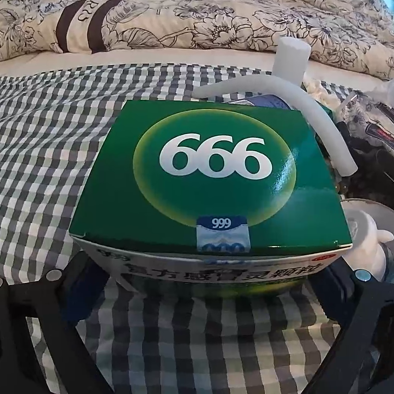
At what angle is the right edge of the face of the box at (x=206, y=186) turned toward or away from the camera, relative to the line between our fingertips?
1° away

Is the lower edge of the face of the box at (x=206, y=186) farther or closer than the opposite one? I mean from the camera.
closer

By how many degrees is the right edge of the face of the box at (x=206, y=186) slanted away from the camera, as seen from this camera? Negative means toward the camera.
2

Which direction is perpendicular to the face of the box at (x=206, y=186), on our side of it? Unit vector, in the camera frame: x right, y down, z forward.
[0.00, -0.52, -0.86]

